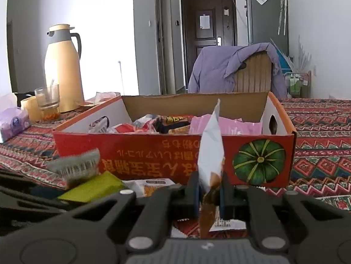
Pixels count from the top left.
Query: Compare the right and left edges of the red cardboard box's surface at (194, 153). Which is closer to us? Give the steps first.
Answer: Normal (right, down, forward): (-0.25, 0.41, -0.88)
Result: Right
